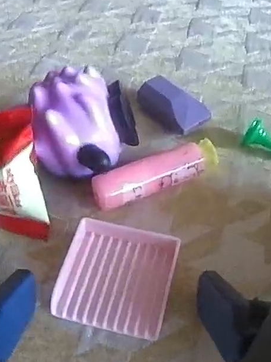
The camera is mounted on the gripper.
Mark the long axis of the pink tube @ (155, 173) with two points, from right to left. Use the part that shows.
(215, 149) and (94, 197)
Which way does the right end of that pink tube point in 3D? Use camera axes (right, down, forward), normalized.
x=0.87, y=-0.34, z=0.37
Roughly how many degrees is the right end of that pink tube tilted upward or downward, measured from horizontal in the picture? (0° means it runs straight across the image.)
Up by 22°
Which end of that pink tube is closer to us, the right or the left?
Left
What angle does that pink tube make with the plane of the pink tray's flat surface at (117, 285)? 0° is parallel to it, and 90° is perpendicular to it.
3°
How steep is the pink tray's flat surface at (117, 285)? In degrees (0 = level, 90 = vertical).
8°
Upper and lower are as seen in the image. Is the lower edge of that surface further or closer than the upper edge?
Closer
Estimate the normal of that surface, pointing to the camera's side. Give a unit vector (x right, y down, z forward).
x=0.07, y=-0.55, z=-0.84
